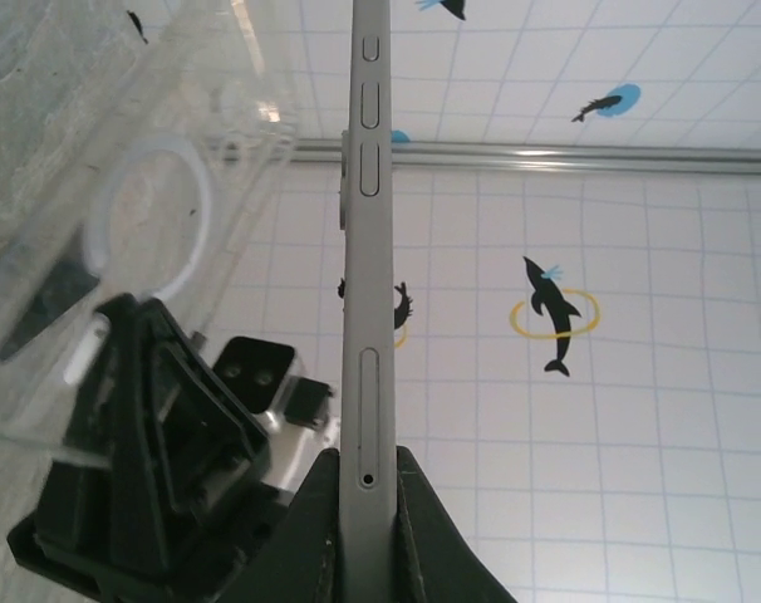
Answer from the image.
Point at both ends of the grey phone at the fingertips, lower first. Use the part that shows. column 366, row 602 and column 370, row 0
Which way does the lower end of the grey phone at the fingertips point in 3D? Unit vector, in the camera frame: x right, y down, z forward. [0.00, 0.94, -0.35]
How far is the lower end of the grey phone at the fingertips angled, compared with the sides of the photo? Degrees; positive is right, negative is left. 0
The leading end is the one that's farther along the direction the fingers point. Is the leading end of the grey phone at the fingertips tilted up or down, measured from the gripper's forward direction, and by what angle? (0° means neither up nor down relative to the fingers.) Up by 43 deg.
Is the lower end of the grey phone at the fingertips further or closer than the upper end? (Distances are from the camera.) Closer.
